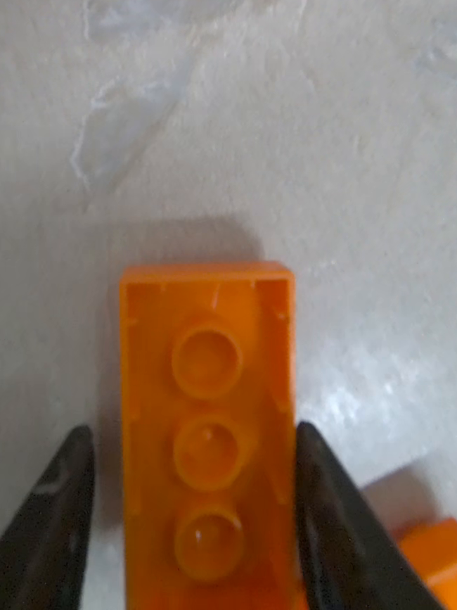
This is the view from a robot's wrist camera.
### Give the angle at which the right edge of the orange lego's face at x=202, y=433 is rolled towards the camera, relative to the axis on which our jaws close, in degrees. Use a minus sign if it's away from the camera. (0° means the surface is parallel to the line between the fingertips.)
-1

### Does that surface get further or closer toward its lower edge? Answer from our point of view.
further

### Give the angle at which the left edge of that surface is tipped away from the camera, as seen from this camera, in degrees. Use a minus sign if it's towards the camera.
-3

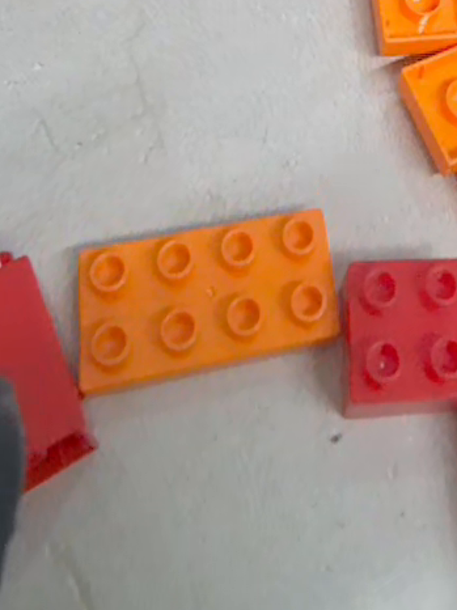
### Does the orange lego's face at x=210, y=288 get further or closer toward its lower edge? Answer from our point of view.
closer

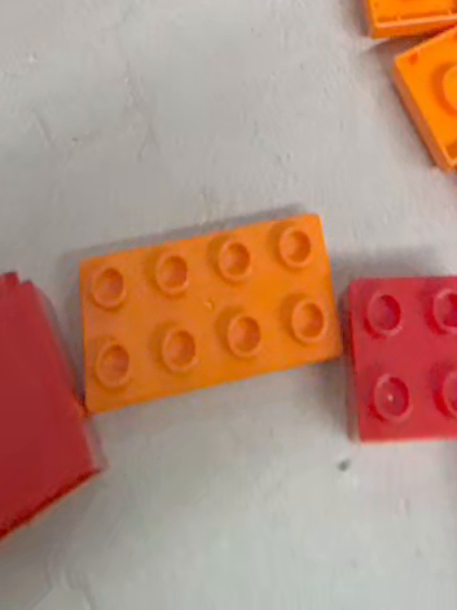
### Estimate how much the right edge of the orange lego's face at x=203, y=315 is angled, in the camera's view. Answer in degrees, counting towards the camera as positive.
2

